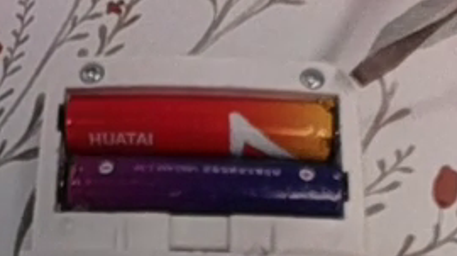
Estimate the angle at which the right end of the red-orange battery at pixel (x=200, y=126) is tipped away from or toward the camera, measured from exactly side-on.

0 degrees

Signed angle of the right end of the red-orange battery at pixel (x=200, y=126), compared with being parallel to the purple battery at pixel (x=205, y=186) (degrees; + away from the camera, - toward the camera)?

0

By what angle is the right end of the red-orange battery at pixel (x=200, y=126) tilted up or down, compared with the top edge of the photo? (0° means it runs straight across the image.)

down by 2 degrees

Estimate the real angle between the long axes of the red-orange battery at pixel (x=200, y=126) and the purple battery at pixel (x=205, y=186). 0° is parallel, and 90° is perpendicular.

1 degree

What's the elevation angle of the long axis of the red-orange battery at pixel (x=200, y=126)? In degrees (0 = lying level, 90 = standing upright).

5 degrees

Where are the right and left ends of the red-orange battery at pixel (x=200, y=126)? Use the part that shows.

(x=336, y=134) and (x=65, y=125)

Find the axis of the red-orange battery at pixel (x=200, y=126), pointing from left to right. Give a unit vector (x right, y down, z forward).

(1.00, 0.04, 0.04)

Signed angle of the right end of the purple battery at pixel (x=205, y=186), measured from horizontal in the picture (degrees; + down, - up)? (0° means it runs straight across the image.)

2

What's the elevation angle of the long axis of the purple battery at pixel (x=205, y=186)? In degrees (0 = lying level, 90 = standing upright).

4 degrees

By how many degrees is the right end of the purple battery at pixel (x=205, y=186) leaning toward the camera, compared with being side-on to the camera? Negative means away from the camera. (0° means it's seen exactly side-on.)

0

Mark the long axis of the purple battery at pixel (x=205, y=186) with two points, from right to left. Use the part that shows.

(x=346, y=195) and (x=65, y=183)

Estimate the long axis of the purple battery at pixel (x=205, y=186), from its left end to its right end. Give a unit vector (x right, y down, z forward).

(1.00, 0.05, 0.03)

